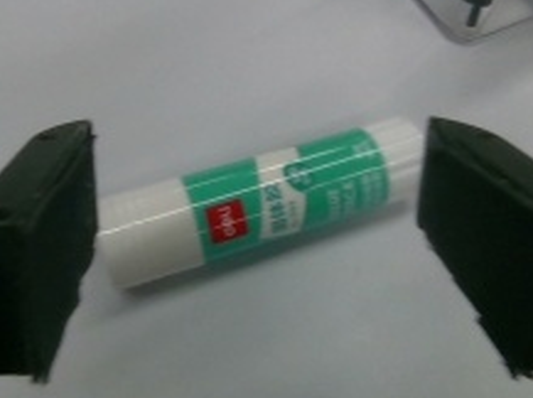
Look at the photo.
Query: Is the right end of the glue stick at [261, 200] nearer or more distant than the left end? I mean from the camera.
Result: More distant.
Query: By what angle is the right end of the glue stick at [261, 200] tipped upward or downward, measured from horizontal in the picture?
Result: Up by 17°.
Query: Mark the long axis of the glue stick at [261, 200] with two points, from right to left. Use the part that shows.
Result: [427, 149] and [100, 249]
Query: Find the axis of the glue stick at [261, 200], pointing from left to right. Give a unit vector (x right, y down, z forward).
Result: [0.92, -0.29, 0.25]
